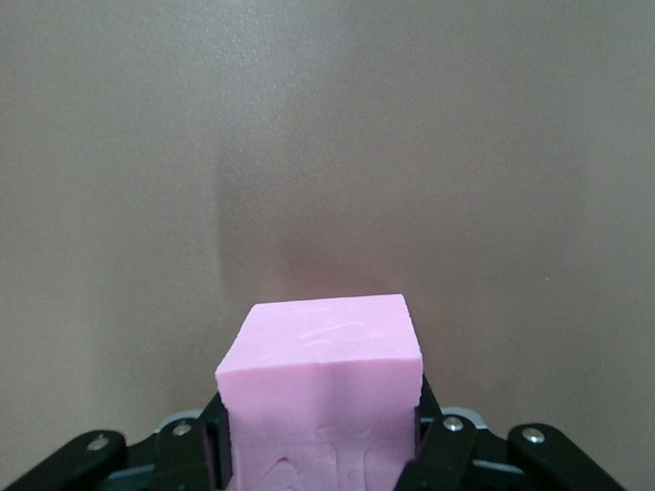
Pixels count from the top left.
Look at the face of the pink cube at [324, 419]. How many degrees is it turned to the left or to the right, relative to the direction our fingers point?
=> 0°
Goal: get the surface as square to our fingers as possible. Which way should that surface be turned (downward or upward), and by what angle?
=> 0°
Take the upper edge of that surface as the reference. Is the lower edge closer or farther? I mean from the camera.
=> farther
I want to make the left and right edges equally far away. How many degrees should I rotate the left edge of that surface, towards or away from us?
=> turn it 3° towards us
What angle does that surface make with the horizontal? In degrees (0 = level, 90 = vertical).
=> 2°
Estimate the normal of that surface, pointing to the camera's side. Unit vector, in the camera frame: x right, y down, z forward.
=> (-0.05, 0.16, -0.99)
